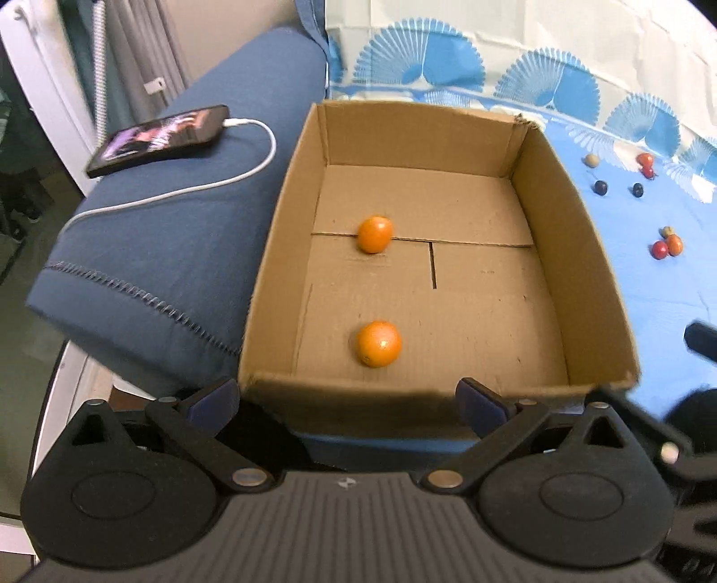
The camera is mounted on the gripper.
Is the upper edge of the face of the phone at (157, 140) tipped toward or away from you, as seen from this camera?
Away.
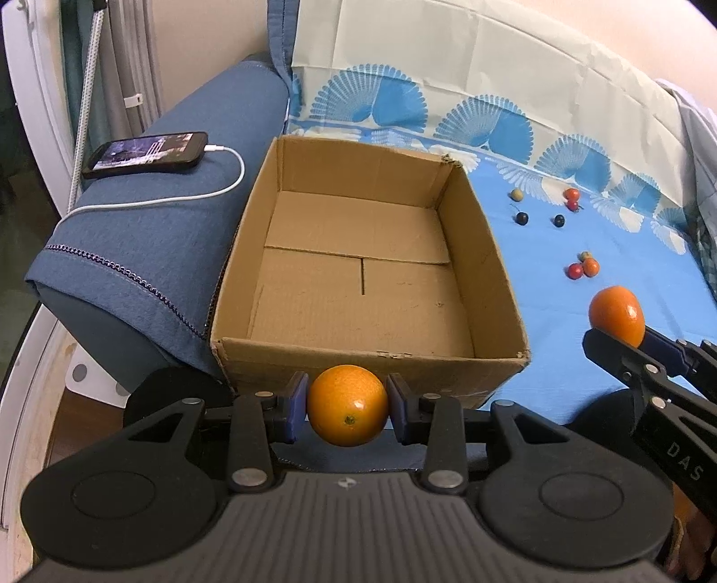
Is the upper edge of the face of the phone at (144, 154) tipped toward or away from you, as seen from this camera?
Away.
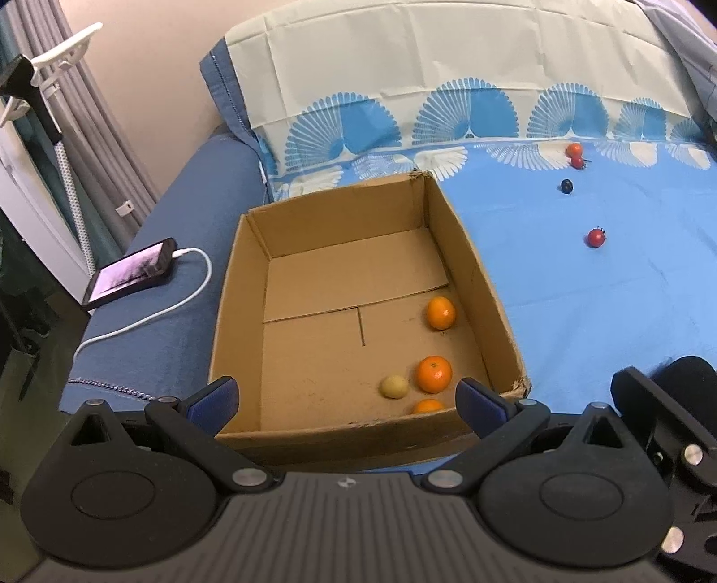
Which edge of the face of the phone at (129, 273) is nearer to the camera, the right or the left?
Right.
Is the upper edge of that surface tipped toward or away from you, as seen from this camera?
Away.
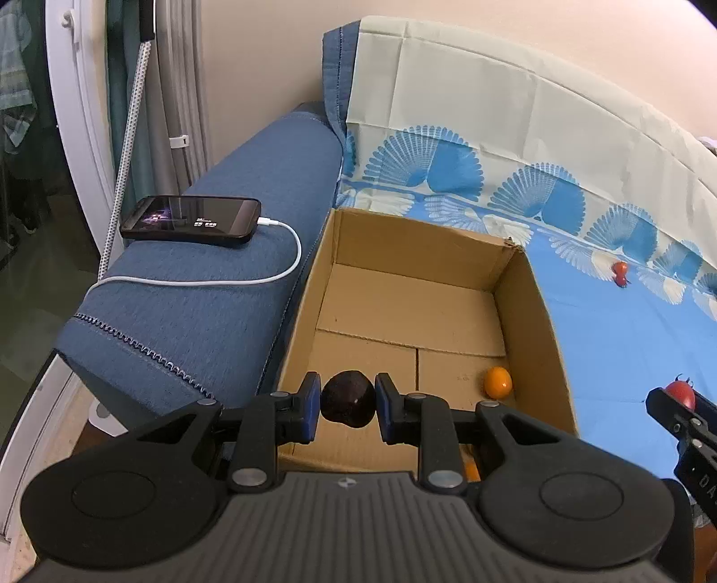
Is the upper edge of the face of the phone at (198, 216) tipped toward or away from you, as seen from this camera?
Away.
